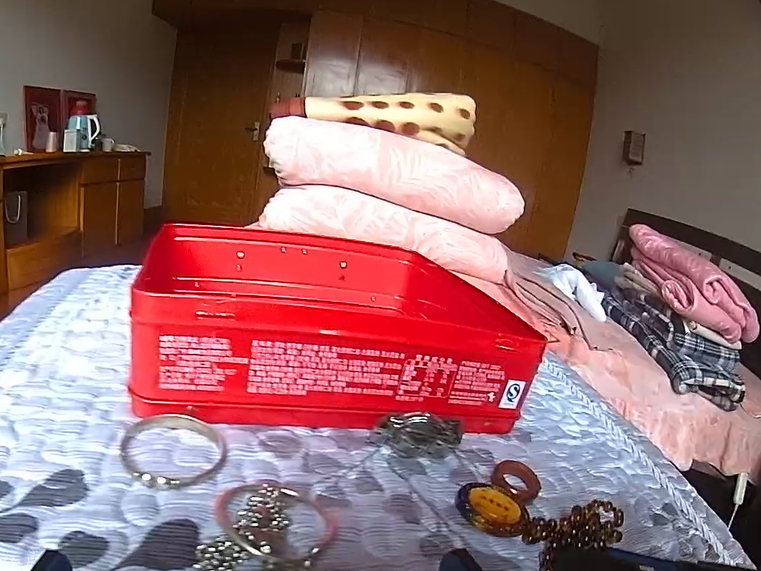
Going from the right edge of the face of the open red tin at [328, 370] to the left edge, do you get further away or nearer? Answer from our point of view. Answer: nearer
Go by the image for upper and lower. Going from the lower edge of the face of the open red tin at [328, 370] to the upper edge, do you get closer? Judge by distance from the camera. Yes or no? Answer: yes
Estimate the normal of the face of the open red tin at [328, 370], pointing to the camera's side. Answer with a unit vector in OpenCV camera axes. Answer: x=0.35, y=0.28, z=-0.89
